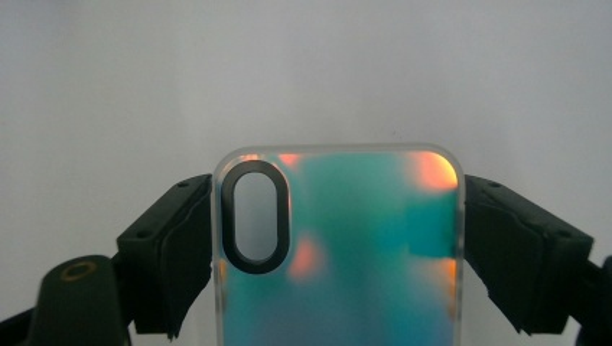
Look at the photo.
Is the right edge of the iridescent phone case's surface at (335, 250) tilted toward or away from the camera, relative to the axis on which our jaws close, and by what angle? 2 degrees away
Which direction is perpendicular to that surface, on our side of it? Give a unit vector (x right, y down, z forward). x=0.04, y=0.06, z=-1.00
